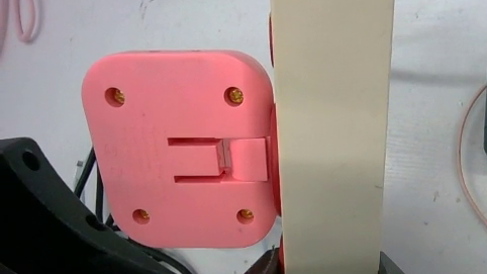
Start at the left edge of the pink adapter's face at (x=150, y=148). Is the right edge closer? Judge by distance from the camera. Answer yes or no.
yes
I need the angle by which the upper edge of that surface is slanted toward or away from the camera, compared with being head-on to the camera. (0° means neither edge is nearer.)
toward by 19°
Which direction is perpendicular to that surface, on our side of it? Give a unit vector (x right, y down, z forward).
x=-0.21, y=0.26, z=-0.94
